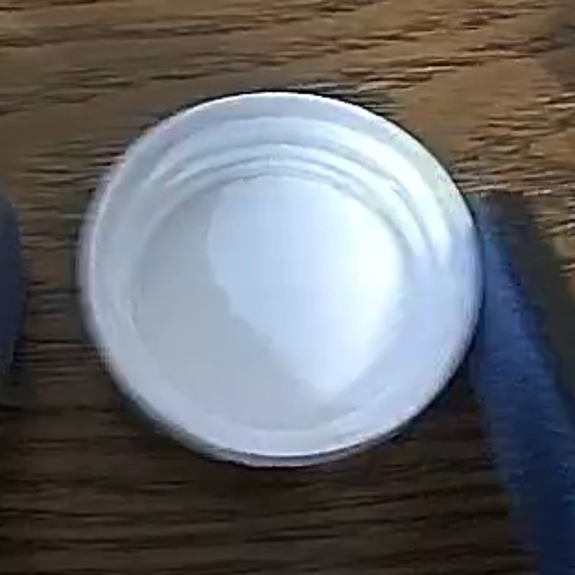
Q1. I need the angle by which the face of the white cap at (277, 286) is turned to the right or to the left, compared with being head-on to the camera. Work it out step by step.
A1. Normal (right, down, forward): [0.06, -0.21, -0.98]
Result: Right by 3°

